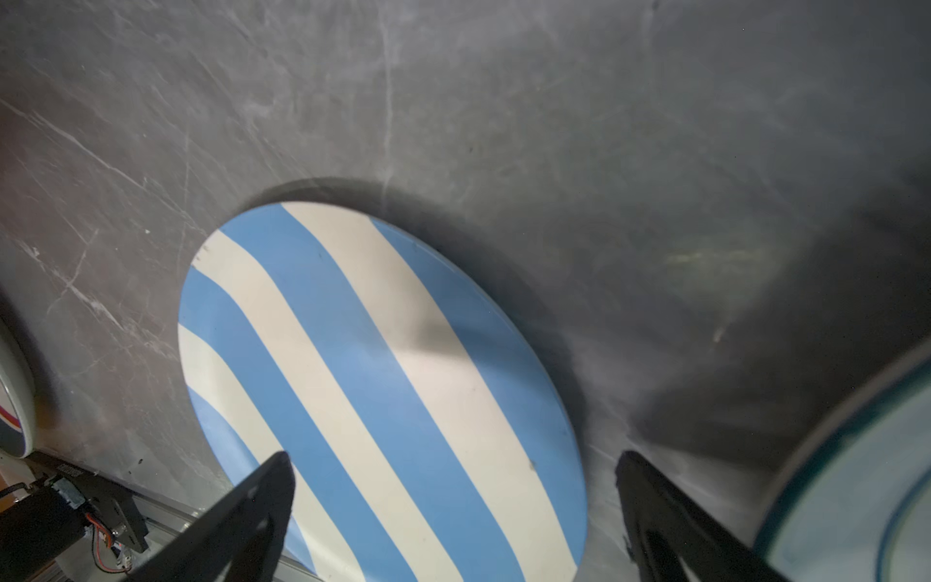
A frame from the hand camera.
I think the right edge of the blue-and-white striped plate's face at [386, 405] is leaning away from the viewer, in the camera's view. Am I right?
no
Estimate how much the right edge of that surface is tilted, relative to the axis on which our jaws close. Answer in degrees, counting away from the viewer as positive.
-20
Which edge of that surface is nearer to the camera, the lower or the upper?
the upper edge
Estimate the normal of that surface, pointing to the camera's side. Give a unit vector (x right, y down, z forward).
(-0.33, 0.36, -0.88)
